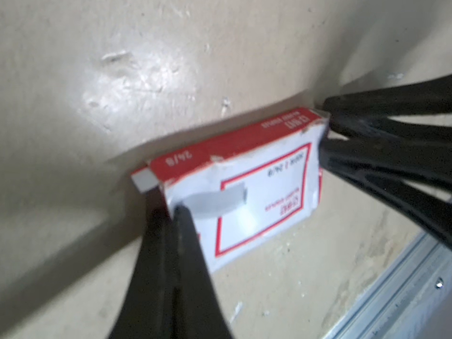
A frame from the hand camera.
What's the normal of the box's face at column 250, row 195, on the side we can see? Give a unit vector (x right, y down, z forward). (0.63, 0.46, -0.62)
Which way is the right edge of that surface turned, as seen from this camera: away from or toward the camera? away
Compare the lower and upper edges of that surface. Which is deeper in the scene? lower
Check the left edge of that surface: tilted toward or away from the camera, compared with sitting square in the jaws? toward
